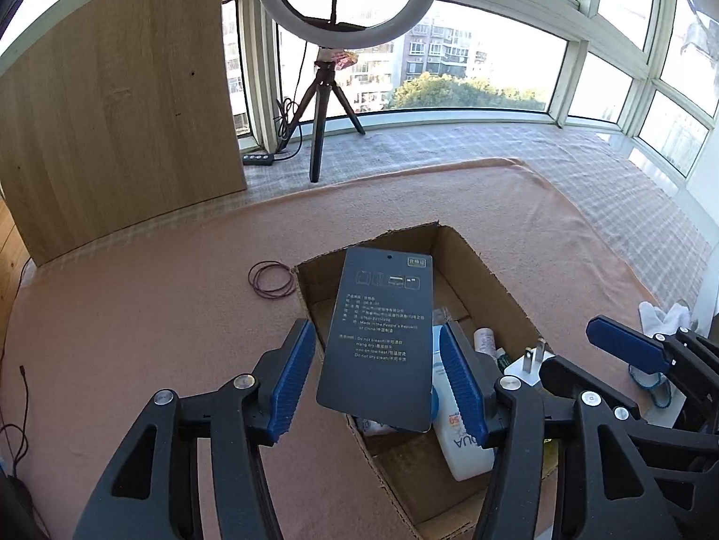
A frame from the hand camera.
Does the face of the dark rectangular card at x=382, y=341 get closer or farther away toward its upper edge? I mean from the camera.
farther away
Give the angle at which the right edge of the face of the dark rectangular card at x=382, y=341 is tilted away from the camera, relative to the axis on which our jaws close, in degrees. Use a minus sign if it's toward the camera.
-1
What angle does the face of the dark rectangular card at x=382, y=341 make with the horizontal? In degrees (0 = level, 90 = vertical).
10°
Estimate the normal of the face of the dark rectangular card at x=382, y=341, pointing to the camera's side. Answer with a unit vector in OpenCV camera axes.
[-0.06, -0.48, -0.87]
